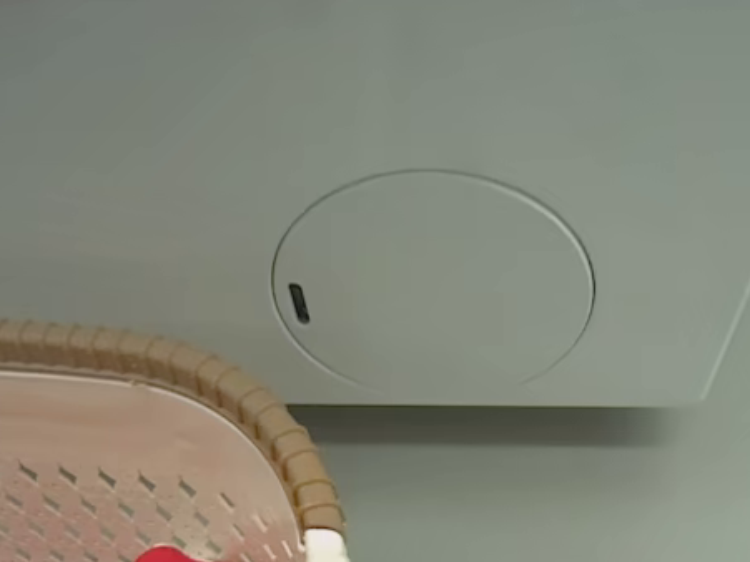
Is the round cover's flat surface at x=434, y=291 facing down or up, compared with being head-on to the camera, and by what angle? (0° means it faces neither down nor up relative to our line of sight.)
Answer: 45 degrees down.
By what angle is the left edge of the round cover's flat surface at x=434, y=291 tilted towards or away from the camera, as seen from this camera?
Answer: 2 degrees away.
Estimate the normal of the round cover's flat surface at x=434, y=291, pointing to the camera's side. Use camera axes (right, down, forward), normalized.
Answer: x=-0.06, y=0.70, z=-0.72
